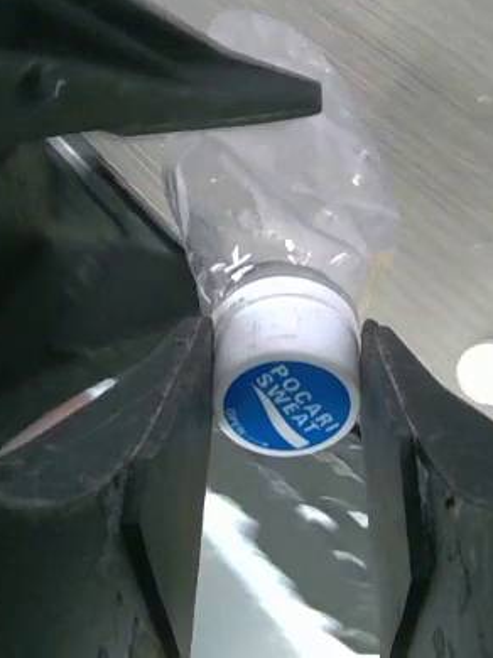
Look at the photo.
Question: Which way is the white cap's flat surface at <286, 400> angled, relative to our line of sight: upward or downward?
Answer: Downward.

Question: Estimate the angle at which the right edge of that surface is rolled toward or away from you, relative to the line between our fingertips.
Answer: Toward me by 1°.

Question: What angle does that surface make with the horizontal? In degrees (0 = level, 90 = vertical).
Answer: 36°.

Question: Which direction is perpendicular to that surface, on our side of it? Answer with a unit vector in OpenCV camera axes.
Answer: x=-0.09, y=0.48, z=-0.87

